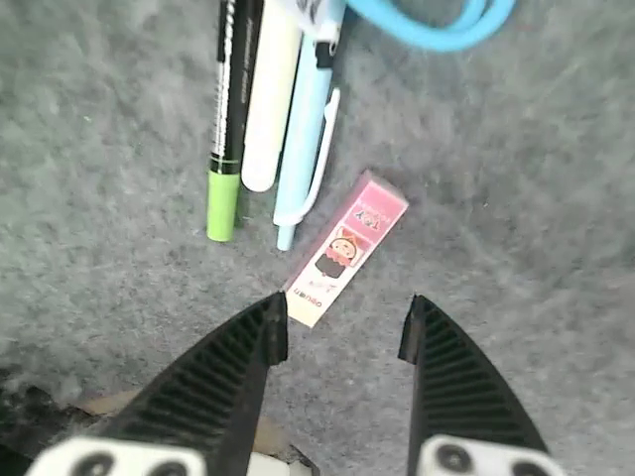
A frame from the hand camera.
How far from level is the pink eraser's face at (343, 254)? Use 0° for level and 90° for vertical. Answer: 1 degree
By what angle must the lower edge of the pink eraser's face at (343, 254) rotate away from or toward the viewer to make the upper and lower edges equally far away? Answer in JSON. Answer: {"turn": "toward", "degrees": 22}
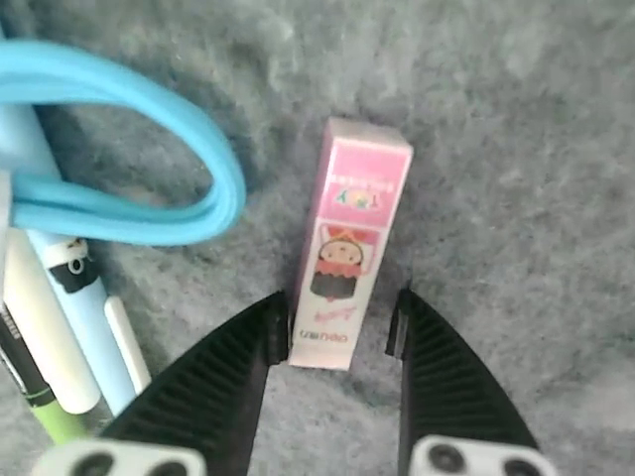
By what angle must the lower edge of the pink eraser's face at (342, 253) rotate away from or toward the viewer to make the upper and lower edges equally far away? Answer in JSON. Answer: {"turn": "toward", "degrees": 31}
